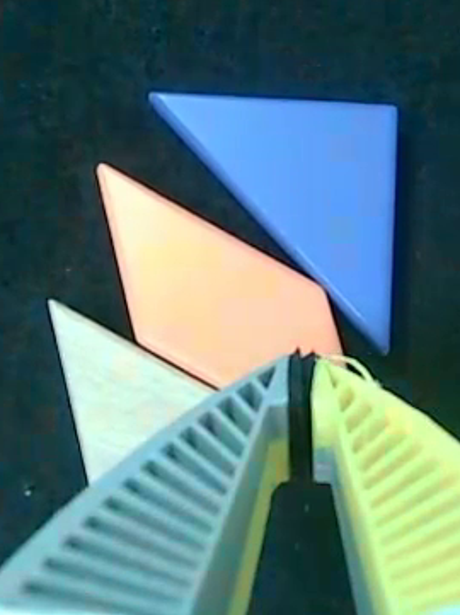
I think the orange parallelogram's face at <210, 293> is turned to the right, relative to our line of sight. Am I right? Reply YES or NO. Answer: NO
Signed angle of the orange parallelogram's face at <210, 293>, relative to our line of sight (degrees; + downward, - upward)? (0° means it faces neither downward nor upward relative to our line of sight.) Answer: -6
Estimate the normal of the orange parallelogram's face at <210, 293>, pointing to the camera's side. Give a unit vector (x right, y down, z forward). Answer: x=-0.13, y=-0.08, z=-0.99
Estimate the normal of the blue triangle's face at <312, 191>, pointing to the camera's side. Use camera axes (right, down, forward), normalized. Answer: x=-0.13, y=-0.11, z=-0.99
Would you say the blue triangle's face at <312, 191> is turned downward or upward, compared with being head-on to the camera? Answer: up
